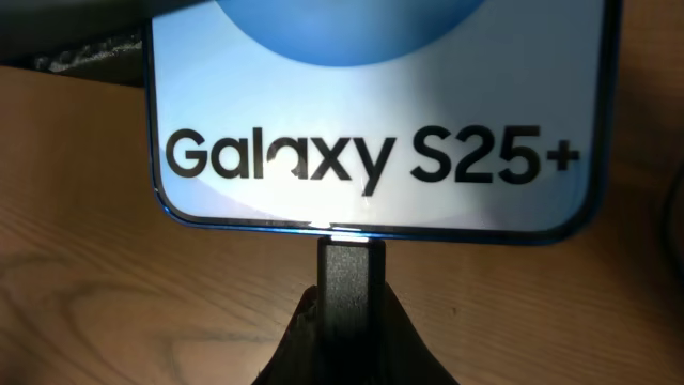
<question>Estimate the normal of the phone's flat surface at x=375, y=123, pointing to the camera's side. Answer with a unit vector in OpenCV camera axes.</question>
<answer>x=-0.16, y=0.14, z=-0.98</answer>
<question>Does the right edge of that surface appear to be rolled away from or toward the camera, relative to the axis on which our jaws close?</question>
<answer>Toward the camera</answer>
